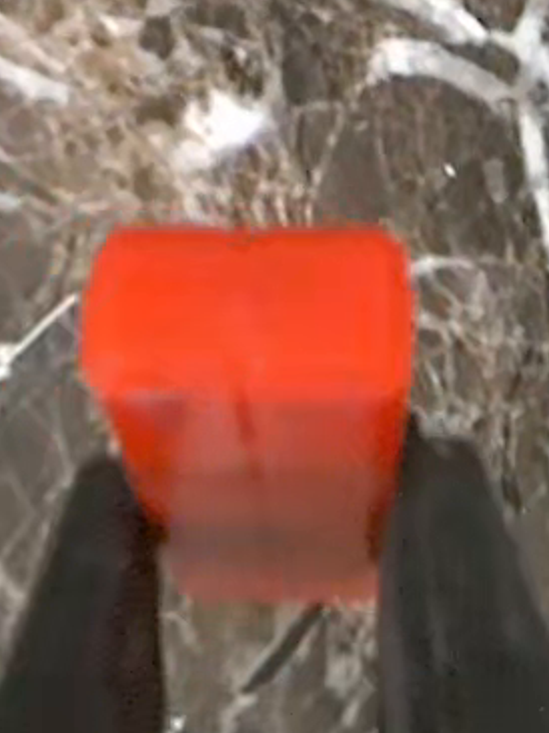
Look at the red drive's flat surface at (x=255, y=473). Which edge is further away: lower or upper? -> lower
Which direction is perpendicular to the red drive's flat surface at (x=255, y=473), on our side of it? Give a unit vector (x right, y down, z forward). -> x=-0.02, y=0.93, z=-0.37
